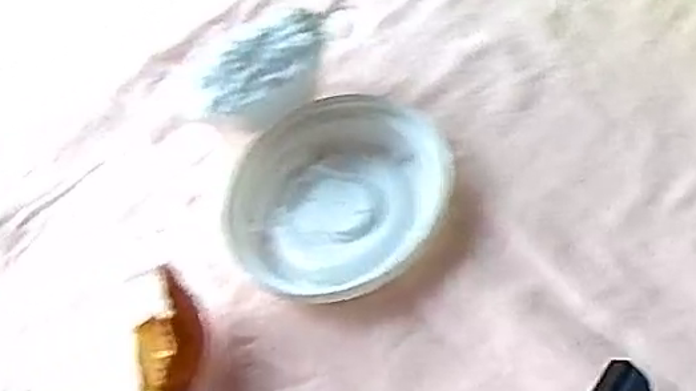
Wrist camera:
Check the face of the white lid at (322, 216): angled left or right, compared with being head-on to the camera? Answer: Left.
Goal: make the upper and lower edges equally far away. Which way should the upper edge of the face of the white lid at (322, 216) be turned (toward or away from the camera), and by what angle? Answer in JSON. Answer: {"turn": "toward", "degrees": 36}
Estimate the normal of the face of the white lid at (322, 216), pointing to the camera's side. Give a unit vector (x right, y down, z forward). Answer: x=-0.30, y=-0.58, z=-0.76
